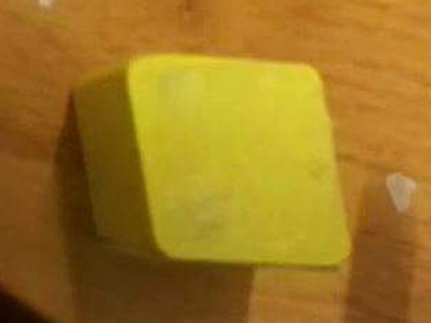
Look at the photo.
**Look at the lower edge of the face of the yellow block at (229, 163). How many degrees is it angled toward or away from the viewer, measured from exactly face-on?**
Toward by 5 deg.

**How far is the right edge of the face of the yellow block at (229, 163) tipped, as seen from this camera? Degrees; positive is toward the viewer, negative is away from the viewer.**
-25

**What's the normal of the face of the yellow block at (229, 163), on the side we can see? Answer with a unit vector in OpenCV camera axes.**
x=0.41, y=-0.08, z=-0.91

